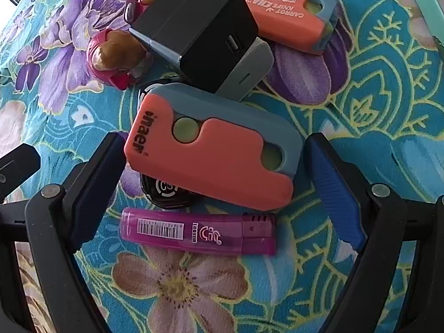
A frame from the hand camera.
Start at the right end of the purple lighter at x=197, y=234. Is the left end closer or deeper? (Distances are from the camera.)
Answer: Deeper
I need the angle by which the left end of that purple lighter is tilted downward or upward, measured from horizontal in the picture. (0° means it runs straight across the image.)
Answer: 5 degrees up
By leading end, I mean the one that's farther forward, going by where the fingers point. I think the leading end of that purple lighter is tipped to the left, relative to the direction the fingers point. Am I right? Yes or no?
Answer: Yes
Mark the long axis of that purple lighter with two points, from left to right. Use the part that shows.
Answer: x=119, y=222 and x=276, y=236
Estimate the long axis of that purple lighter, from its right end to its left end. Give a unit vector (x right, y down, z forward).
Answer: x=-0.94, y=0.03, z=0.34
